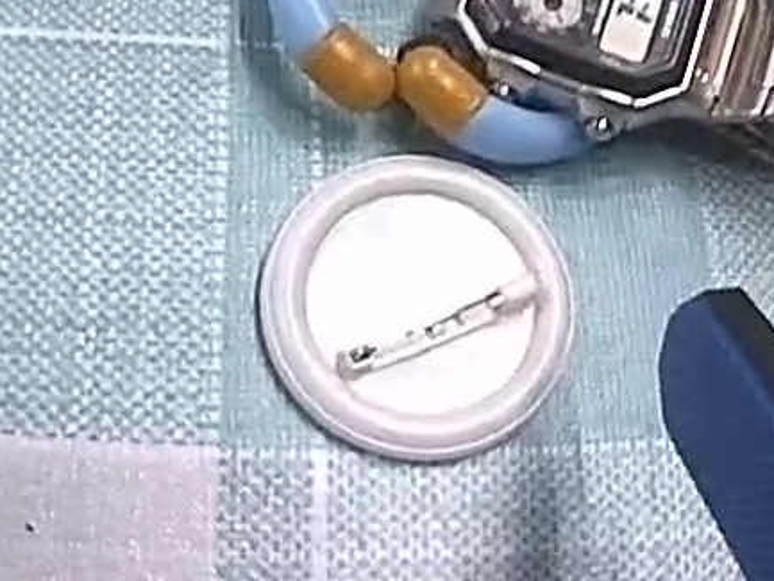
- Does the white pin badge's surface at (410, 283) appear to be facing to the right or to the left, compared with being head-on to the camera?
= To the right.
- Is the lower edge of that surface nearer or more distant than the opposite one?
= Nearer.
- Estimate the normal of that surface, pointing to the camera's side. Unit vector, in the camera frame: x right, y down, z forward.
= x=0.19, y=-0.36, z=-0.91
